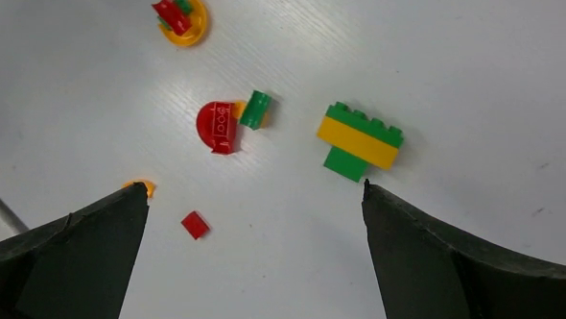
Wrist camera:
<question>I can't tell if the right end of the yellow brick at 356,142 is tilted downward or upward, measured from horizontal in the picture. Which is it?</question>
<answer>downward</answer>
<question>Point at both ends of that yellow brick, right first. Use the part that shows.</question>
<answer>394,160 and 320,125</answer>
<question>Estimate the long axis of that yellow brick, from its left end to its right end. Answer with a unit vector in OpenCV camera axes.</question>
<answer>(0.88, 0.44, -0.16)</answer>
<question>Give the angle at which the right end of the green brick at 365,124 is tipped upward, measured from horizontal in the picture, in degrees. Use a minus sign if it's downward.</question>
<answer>-26</answer>
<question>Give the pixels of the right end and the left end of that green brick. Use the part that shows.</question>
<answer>403,142 and 329,107</answer>
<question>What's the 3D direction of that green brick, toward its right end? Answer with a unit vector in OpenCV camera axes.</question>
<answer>(0.87, 0.46, -0.19)</answer>
